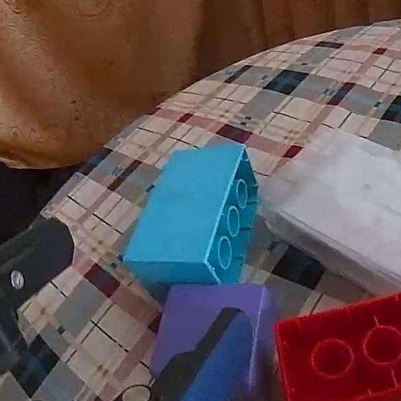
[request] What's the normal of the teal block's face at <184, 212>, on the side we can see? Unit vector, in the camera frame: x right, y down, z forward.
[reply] [-0.36, -0.69, -0.64]
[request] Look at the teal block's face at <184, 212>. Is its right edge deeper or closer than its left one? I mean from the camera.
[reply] closer
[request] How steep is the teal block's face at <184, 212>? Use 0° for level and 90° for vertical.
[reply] 2 degrees
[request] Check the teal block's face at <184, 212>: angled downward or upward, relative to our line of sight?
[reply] upward
